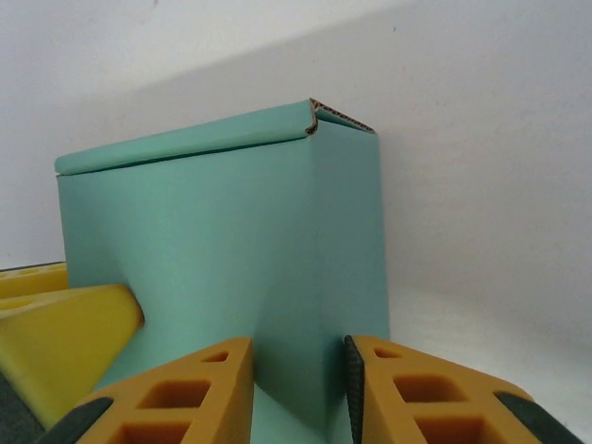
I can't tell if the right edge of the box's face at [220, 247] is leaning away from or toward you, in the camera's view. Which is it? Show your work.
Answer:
Normal (right, down, forward): (-0.52, 0.10, -0.85)
Result: Toward.
